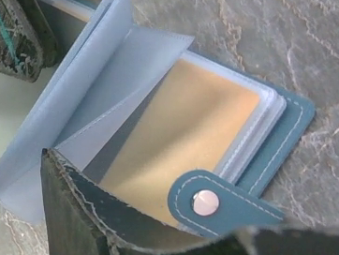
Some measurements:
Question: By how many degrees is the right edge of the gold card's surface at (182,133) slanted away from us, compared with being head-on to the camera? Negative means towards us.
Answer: -6

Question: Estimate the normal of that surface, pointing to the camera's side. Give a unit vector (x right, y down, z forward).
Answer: x=-0.13, y=-0.10, z=-0.99

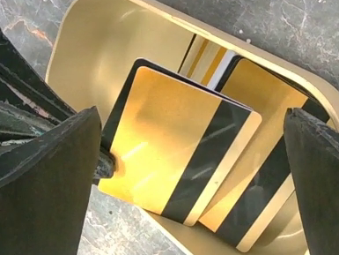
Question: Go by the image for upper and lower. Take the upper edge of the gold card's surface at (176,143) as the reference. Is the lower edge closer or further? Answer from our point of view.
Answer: further

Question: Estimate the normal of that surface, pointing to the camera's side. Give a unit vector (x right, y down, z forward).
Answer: x=-0.21, y=0.61, z=-0.76

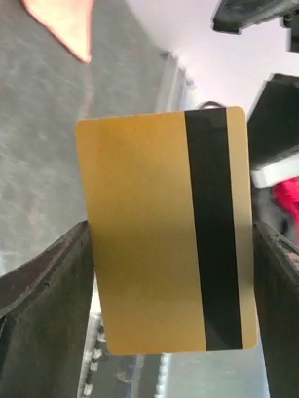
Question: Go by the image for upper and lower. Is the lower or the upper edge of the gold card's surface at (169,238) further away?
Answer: lower

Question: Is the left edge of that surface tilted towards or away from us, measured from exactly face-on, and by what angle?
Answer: away by 4°

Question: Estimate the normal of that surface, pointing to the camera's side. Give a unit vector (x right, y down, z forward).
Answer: x=-0.11, y=0.26, z=-0.96

